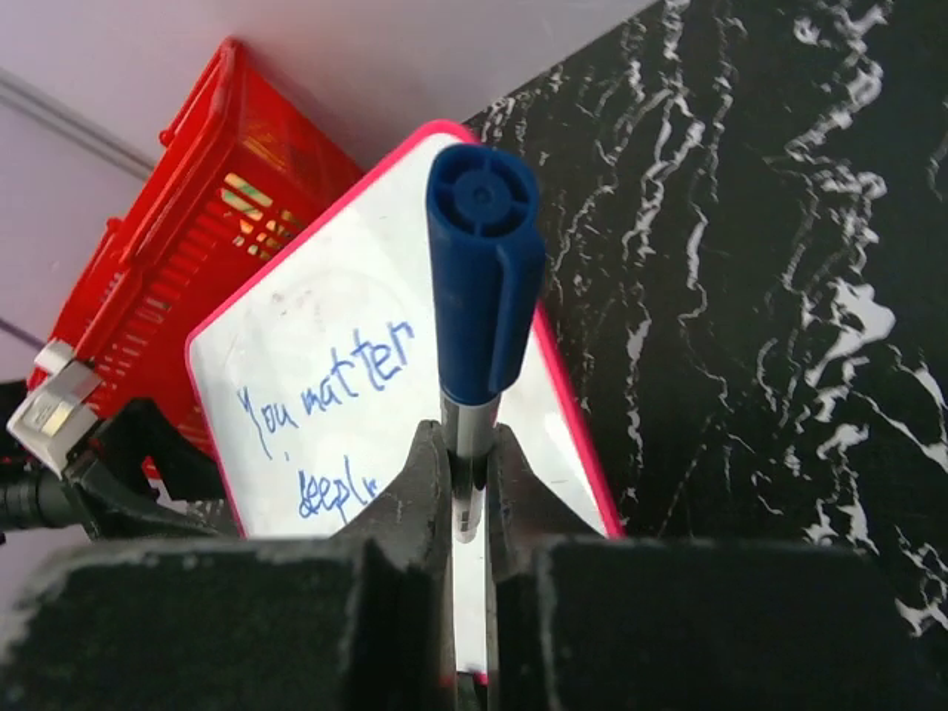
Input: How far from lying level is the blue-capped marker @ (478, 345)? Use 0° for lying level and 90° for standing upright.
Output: 43 deg
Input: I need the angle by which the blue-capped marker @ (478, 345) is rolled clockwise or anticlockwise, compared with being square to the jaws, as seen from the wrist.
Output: 3 deg clockwise
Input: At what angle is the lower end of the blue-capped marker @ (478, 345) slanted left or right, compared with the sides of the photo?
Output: 5 deg left
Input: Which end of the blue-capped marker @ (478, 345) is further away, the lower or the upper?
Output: Lower
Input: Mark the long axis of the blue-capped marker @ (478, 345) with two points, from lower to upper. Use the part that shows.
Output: (460, 541) and (496, 146)
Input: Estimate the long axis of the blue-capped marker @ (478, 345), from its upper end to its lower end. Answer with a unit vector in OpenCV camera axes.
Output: (-0.04, 0.52, 0.85)
